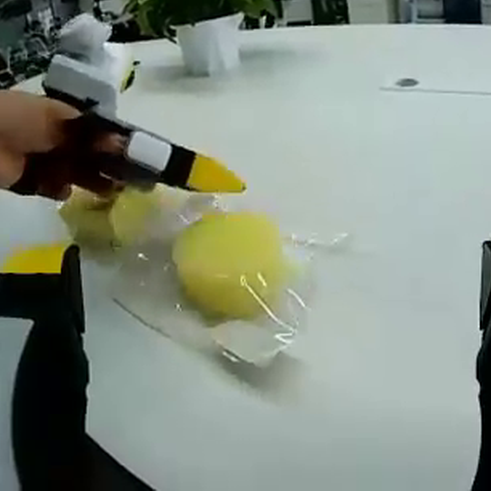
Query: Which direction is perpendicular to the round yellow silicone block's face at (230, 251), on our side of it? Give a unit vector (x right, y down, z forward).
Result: [-0.24, -0.64, -0.73]
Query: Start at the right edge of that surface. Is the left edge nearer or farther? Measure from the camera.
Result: farther
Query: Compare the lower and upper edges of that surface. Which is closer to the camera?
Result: the lower edge
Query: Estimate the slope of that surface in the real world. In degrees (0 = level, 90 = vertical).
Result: 5°
